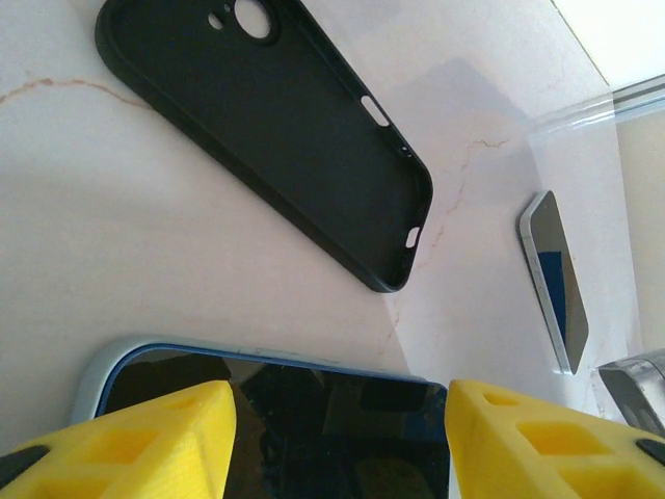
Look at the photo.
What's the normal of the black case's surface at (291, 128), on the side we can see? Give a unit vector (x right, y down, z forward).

(0.69, -0.12, -0.71)

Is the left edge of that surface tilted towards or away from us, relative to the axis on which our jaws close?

towards

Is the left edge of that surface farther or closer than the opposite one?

closer

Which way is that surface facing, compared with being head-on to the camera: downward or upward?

up

